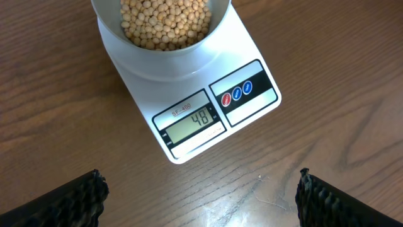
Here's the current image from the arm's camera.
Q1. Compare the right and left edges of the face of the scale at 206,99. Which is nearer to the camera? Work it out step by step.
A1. Normal (right, down, forward): [0.14, 0.01, -0.99]
Result: the left edge

